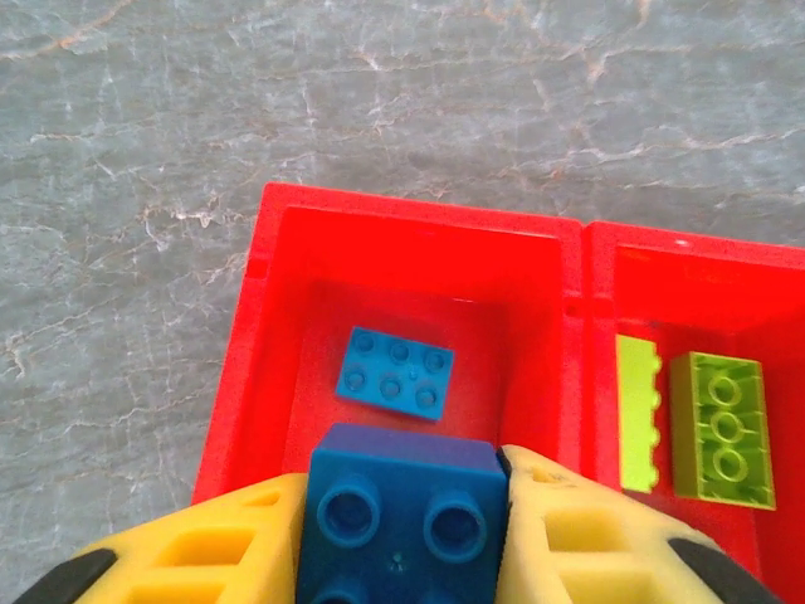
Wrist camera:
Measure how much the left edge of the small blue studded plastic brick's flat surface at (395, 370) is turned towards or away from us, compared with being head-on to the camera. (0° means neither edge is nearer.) 2 degrees towards.
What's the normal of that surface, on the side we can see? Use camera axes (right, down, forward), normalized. [0.05, -0.27, -0.96]
